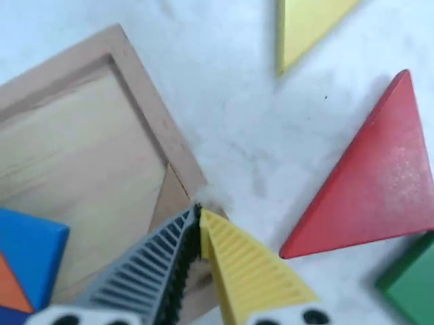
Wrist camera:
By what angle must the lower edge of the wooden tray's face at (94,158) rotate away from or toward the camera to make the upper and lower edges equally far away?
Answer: Turn it away from the camera by 4 deg
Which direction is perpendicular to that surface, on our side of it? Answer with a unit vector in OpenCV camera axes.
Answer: x=-0.01, y=-0.05, z=-1.00
